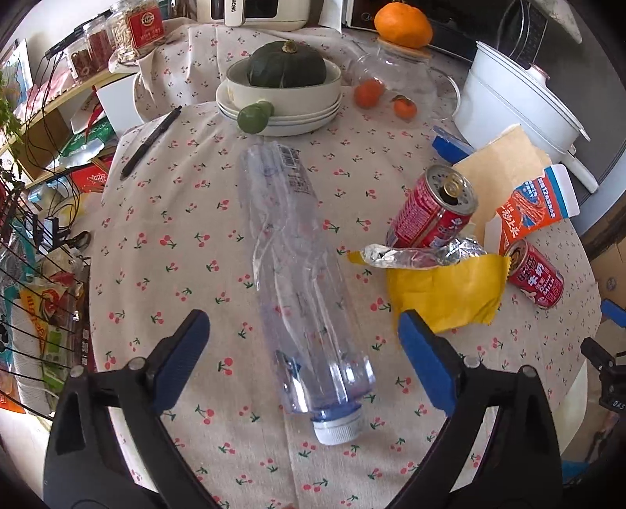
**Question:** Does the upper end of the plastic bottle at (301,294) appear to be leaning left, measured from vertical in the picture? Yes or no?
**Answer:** yes

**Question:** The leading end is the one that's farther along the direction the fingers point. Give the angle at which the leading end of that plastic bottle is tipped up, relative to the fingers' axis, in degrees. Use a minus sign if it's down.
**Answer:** 49

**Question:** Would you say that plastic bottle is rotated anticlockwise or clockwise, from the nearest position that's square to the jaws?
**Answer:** anticlockwise

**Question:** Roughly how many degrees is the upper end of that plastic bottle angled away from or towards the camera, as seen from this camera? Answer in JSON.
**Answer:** {"direction": "away", "degrees": 21}

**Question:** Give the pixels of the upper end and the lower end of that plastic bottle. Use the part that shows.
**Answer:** (266,141) and (340,444)

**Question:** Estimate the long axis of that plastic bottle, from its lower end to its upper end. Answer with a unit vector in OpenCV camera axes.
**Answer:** (-0.24, -0.89, 0.37)

